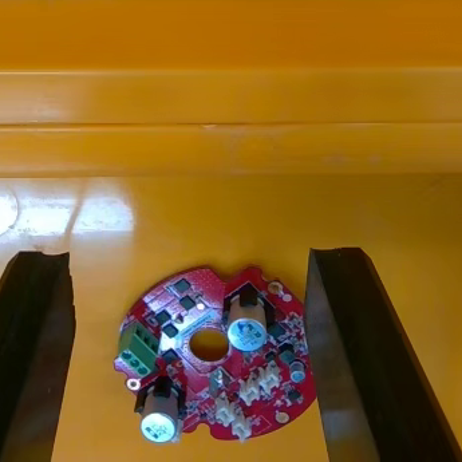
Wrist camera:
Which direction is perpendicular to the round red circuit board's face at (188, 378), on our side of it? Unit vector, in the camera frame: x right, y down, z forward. [-0.02, 0.56, -0.83]
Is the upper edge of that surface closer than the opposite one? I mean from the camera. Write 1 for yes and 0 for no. 1
